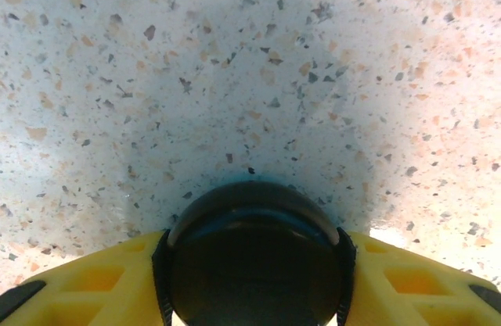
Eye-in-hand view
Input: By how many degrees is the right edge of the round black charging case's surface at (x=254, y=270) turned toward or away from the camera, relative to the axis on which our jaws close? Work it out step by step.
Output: Normal (right, down, forward): [-0.01, 0.32, -0.95]
Line between the fingertips: [1.00, 0.00, -0.02]
Result: 0°
